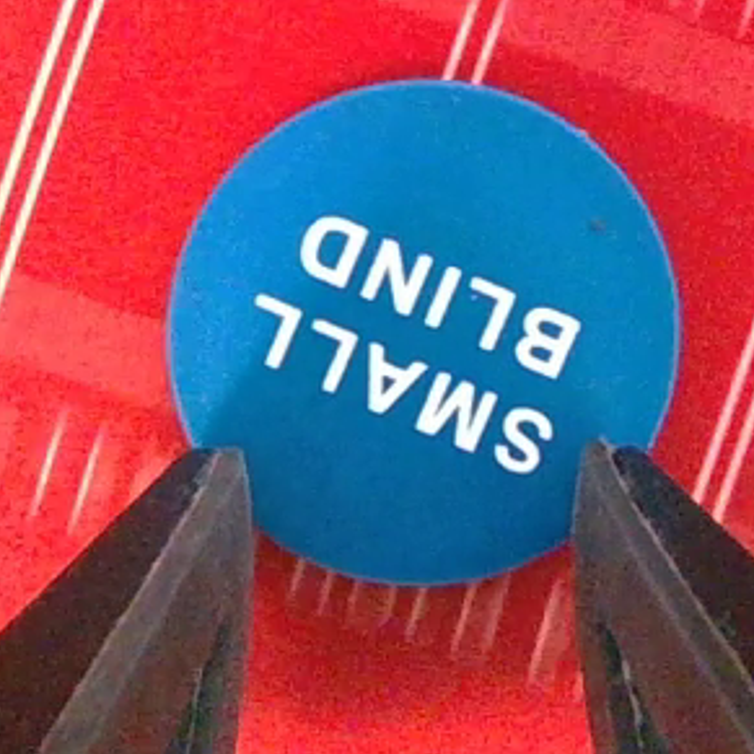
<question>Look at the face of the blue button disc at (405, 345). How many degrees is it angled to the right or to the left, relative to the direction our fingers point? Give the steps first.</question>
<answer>Normal (right, down, forward): x=-0.01, y=0.23, z=-0.97
Fingers: x=0.03, y=-0.62, z=0.79
Result: 2° to the right</answer>
